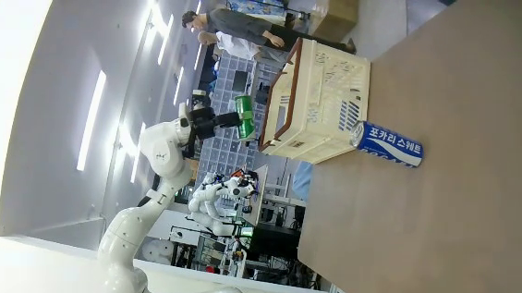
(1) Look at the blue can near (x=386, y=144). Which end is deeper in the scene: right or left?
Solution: the right end
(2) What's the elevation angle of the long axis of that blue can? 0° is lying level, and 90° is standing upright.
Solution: 87 deg
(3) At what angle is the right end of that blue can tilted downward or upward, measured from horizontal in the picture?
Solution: downward by 20 deg
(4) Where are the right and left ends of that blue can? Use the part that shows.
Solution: (x=422, y=157) and (x=350, y=131)
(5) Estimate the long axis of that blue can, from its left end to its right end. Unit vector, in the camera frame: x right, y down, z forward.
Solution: x=0.97, y=0.24, z=0.08
